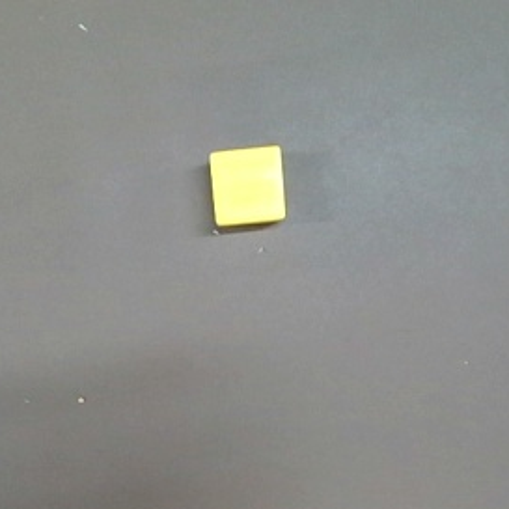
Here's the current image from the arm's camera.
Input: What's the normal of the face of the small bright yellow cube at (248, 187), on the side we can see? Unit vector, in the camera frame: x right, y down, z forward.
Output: [-0.02, -0.01, -1.00]
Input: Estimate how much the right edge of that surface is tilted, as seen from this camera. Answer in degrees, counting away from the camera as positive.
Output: -1
